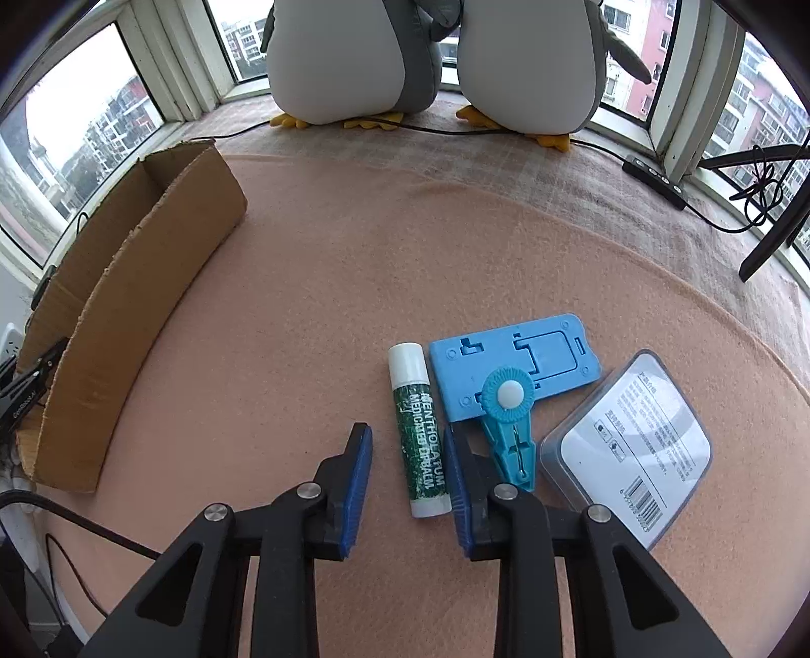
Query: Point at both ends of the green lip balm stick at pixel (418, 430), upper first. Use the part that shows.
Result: (404, 342) and (431, 517)
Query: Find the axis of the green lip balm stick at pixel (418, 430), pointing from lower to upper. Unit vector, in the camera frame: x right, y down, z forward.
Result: x=-0.14, y=-0.88, z=0.45
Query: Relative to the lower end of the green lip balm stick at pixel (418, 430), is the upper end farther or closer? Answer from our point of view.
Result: farther
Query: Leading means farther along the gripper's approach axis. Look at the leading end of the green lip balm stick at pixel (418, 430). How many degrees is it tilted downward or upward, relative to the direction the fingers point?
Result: 52 degrees up
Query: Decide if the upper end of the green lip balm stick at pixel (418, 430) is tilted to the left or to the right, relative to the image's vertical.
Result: left
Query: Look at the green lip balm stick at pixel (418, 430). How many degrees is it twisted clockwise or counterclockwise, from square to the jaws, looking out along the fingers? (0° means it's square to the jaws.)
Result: 10 degrees CCW
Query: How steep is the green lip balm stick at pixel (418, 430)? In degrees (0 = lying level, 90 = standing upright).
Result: 0 degrees
